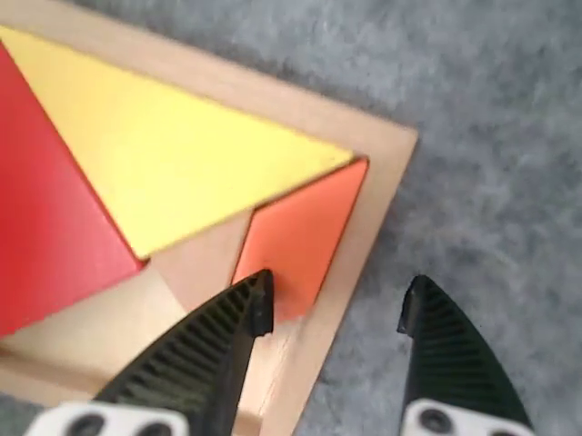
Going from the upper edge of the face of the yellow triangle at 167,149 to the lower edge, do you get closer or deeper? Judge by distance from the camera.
Deeper

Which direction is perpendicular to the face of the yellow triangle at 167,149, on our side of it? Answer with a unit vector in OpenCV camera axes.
[-0.06, 0.31, -0.95]

